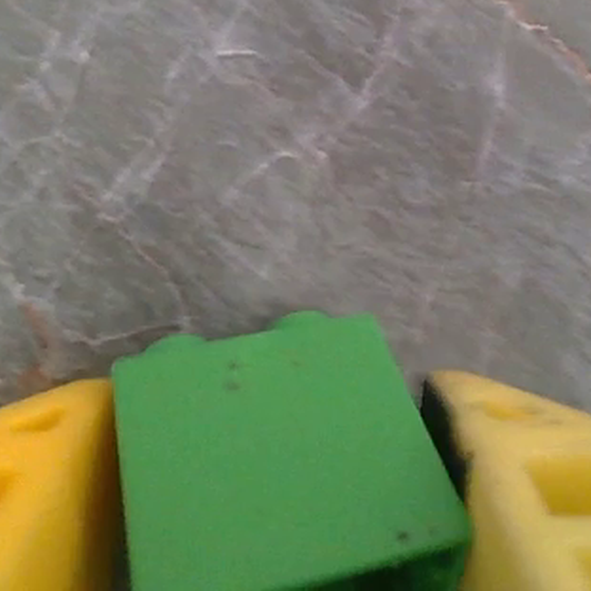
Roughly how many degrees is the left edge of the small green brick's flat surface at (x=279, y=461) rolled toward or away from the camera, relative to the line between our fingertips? 6 deg toward the camera
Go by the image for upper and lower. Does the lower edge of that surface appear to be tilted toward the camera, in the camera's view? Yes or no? Yes
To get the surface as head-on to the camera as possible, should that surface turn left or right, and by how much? Turn it 5 deg left
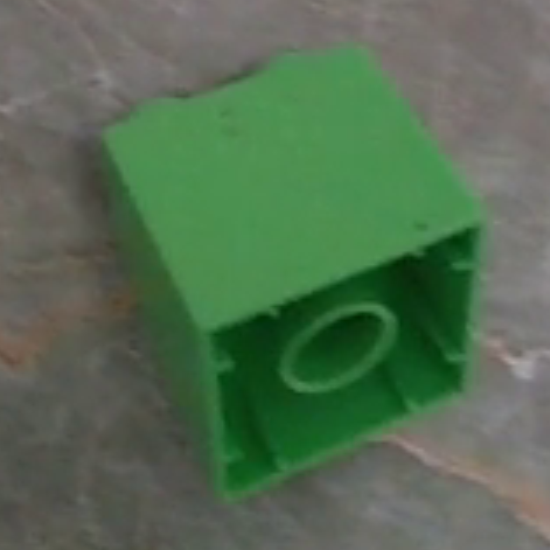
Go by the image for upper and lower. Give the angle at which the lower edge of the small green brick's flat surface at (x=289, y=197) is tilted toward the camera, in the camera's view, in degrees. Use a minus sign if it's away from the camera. 42
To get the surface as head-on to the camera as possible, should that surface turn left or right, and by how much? Turn it 5 deg left
